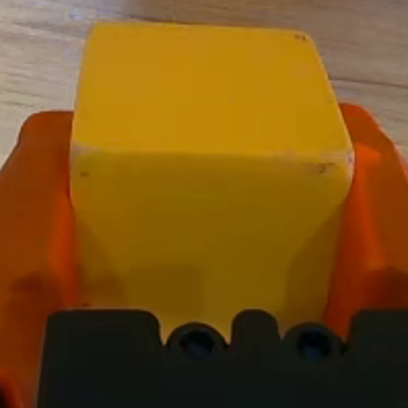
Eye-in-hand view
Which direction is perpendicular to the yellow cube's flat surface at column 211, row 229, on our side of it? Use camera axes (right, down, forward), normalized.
(0.04, 0.60, -0.80)
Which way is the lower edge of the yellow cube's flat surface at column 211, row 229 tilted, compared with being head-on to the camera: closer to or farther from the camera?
farther
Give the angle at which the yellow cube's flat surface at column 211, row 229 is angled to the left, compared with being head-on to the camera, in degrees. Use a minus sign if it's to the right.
-3
